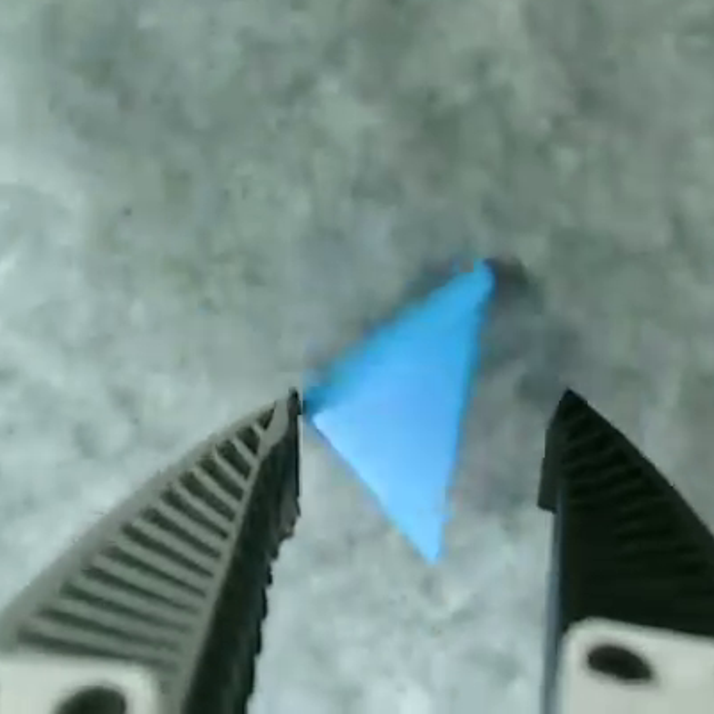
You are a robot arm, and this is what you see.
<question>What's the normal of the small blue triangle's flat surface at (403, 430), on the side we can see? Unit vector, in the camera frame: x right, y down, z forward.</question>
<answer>[0.00, 0.39, -0.92]</answer>
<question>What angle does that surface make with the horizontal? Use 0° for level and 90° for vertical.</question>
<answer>5 degrees</answer>
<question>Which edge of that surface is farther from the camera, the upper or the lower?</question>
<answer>Lower</answer>
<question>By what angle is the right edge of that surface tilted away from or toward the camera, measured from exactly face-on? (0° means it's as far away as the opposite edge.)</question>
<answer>Away by 4 degrees</answer>
